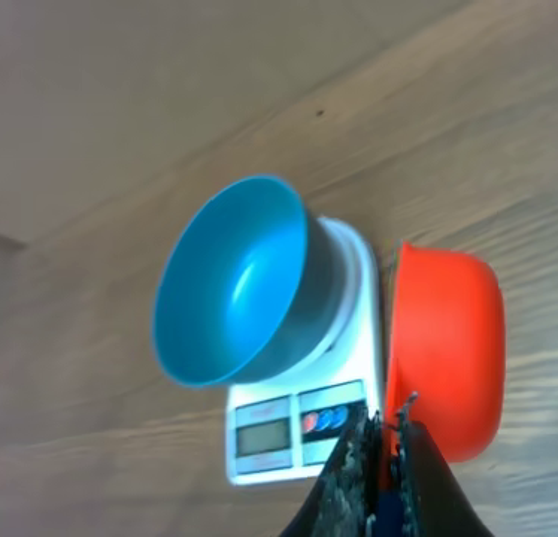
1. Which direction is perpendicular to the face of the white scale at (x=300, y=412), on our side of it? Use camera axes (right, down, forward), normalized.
x=-0.69, y=-0.27, z=-0.67
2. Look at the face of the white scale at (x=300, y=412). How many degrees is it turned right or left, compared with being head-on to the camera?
left by 41 degrees
